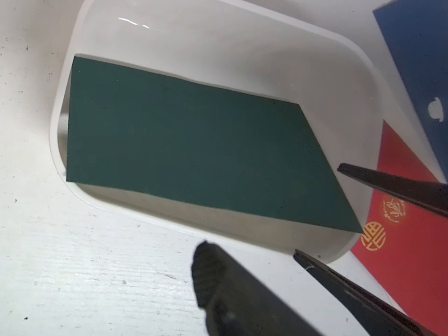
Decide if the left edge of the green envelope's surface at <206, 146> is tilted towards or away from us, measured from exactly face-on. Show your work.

Normal (right, down, forward): x=0.55, y=-0.47, z=-0.68
Result: Towards.

